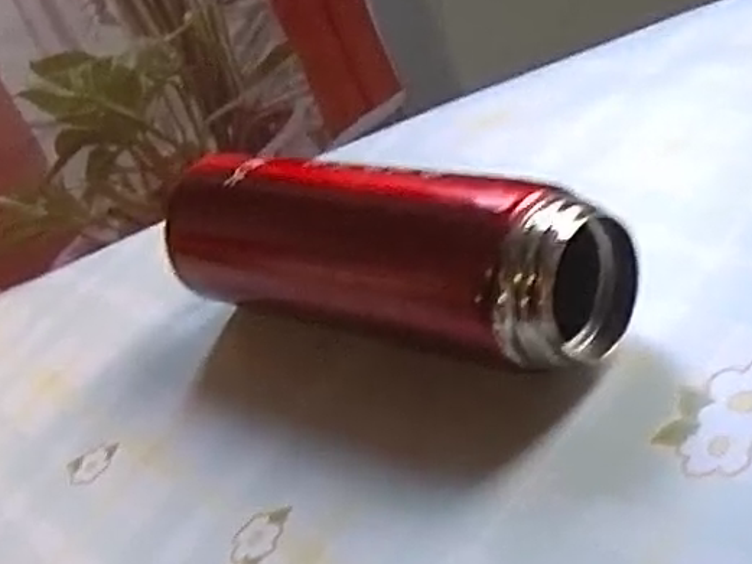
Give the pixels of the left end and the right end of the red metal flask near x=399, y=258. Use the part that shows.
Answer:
x=166, y=216 and x=634, y=301
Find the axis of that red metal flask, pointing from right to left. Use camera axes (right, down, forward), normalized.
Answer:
(-0.69, -0.14, 0.71)
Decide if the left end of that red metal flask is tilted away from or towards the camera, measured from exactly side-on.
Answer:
Away.
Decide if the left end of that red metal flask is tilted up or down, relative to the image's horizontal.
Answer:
Up.
